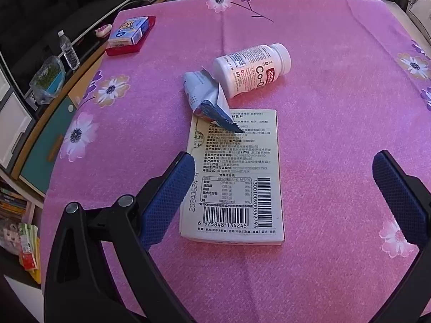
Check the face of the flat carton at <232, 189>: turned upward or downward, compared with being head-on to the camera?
Up.
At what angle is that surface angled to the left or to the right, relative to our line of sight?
7° left.
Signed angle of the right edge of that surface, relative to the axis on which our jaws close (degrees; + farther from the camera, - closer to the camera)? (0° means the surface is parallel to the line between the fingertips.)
3
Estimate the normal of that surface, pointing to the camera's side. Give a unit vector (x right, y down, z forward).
(-0.16, -0.46, -0.87)
